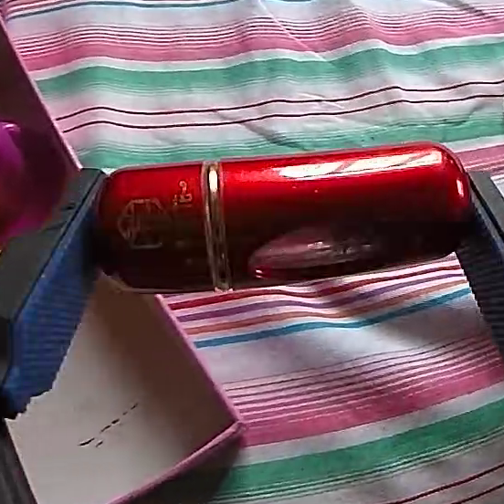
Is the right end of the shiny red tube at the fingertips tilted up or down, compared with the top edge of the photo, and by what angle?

Up by 6°

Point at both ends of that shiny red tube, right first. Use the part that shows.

(471, 194) and (91, 235)

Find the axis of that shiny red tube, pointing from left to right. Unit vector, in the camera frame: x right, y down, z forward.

(0.99, -0.10, -0.02)

